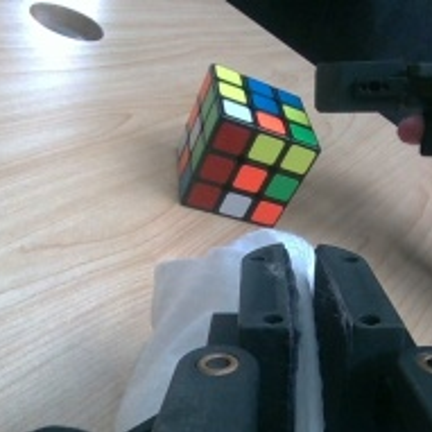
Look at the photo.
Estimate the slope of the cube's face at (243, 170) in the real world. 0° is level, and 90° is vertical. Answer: 90 deg
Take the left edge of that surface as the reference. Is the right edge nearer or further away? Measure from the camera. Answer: further away
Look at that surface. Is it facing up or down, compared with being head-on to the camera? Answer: down
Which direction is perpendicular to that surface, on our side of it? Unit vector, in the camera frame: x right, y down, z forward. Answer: (0.10, 0.65, -0.75)
